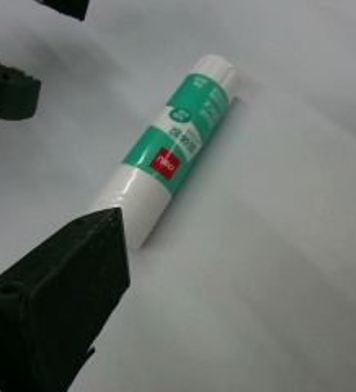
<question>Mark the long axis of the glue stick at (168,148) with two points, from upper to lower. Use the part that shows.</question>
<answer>(227,61) and (108,236)</answer>
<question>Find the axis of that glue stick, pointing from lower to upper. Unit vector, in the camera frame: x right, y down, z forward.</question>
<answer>[0.49, -0.82, 0.30]</answer>
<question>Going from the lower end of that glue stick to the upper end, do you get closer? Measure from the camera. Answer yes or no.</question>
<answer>no</answer>
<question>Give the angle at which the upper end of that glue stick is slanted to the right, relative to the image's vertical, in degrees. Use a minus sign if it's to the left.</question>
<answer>34</answer>
